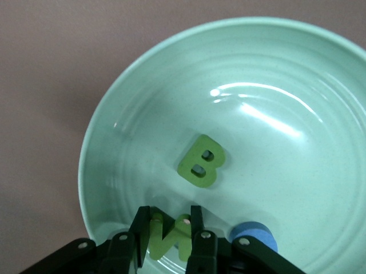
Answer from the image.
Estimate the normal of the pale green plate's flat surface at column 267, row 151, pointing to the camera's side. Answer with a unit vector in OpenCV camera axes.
(-0.09, 0.17, -0.98)

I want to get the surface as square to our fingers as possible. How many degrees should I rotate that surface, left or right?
Turn it right by 6°.

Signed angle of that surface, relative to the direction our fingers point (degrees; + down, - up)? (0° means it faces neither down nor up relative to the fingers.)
4

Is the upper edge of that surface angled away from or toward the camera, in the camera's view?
Toward the camera.

